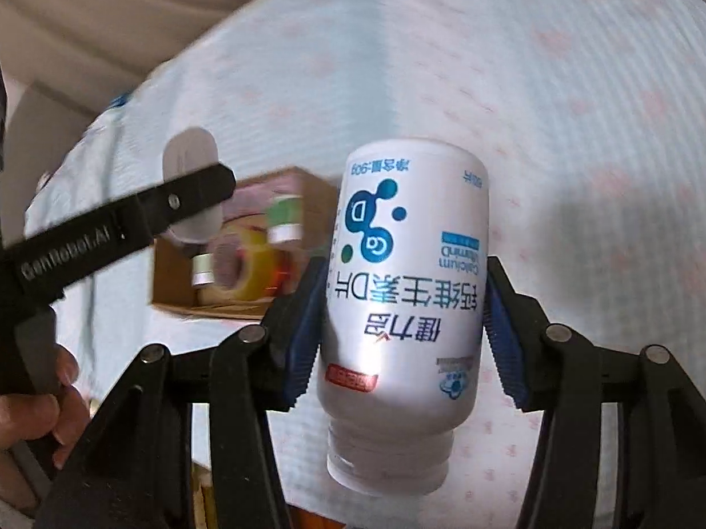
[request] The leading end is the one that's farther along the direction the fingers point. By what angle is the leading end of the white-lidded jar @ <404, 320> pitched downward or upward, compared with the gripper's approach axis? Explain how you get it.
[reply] Ends: upper <422, 139>; lower <384, 496>
Axis, lower to upper (right, down, forward): (0.12, -0.99, 0.00)
Fingers: (0.13, -0.48, 0.87)
Result: up by 60 deg
